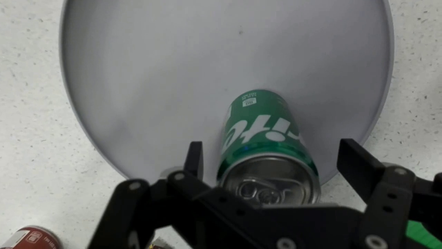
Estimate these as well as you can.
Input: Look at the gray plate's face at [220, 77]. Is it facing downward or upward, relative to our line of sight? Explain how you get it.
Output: Normal (right, down, forward): x=-0.09, y=0.38, z=-0.92
Result: down
